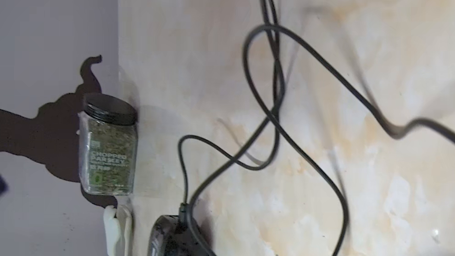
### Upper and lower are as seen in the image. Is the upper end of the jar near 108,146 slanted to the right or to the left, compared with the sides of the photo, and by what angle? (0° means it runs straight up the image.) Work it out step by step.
Ends: upper 108,95; lower 108,196
Result: 0°.

